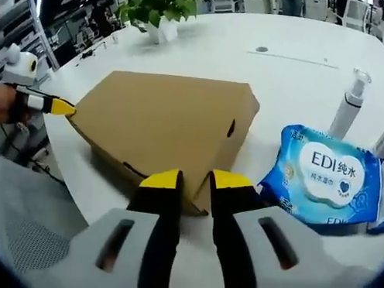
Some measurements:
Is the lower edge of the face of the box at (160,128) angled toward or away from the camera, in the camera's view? Toward
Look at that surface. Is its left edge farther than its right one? Yes
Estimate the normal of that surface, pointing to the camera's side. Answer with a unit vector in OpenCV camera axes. x=-0.25, y=-0.52, z=-0.82
